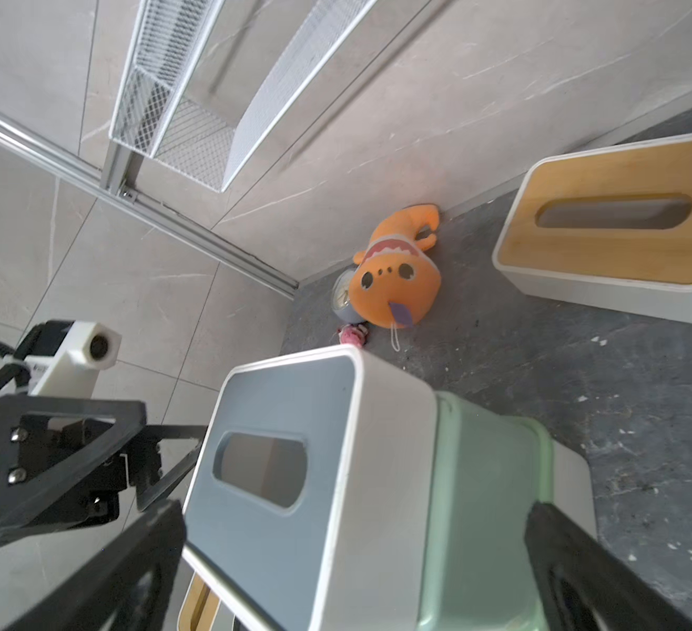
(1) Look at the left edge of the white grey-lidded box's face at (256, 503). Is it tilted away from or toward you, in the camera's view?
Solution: Away from me.
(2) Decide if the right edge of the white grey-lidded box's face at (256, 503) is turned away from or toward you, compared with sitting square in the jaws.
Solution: Toward me.
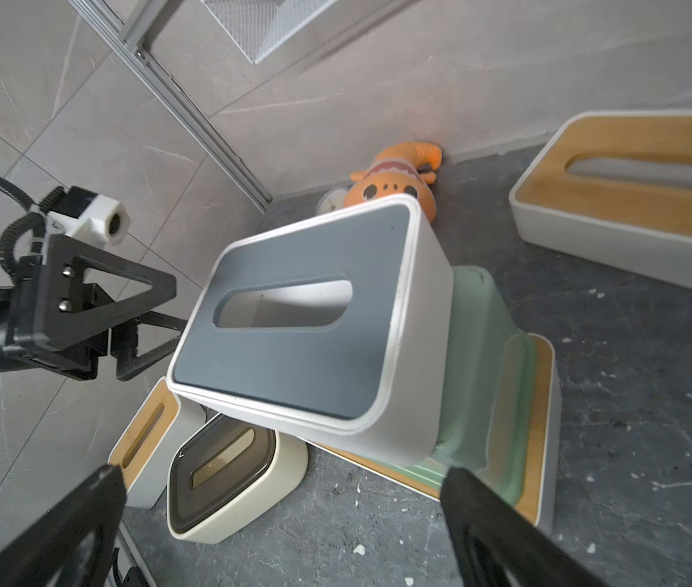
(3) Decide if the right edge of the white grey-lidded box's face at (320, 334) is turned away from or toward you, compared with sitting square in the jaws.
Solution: Toward me.
